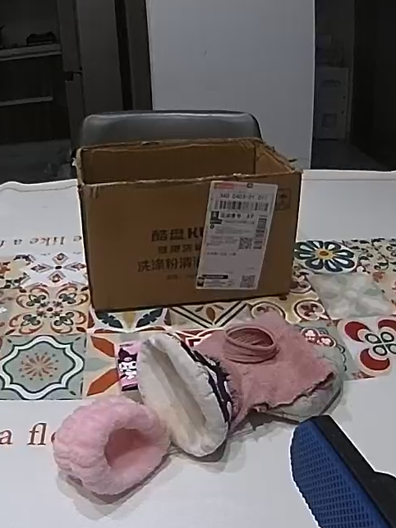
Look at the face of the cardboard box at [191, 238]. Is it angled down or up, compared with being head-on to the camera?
down
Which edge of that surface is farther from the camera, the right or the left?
the right edge
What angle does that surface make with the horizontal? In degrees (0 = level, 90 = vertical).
90 deg
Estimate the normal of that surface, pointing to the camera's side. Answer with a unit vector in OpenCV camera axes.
[0.21, 0.49, -0.84]
